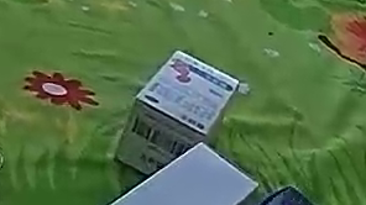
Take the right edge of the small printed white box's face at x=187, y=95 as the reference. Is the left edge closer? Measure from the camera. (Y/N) Y
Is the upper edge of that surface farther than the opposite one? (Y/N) Y
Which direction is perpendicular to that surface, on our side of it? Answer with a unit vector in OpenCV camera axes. (0.34, -0.78, -0.53)
